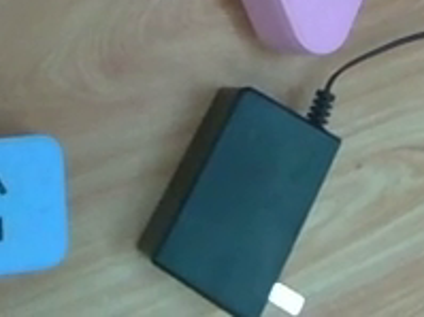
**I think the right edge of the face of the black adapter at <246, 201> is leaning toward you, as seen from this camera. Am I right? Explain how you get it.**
Normal (right, down, forward): [0.28, 0.05, -0.96]
Result: nope

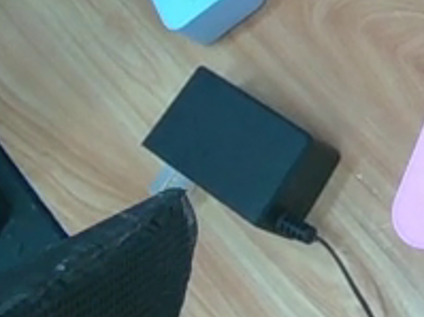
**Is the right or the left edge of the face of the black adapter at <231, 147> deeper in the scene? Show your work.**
Normal (right, down, forward): [-0.53, -0.27, -0.80]
Result: left

